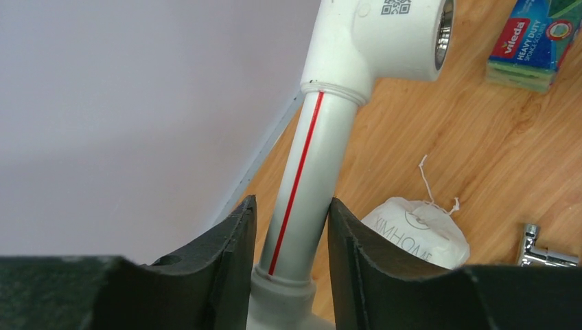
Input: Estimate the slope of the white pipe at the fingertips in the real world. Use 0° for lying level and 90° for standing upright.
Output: 0°.
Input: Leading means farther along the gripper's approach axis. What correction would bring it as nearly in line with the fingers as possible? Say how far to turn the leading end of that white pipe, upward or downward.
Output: Turn it downward by 39°.
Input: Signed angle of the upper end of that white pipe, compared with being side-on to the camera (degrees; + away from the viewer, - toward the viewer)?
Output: -3
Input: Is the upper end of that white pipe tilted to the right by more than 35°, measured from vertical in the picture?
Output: No.
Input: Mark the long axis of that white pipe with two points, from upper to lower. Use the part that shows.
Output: (333, 94) and (281, 281)
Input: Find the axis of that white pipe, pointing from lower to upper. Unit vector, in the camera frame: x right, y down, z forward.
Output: [0.27, -0.96, 0.00]
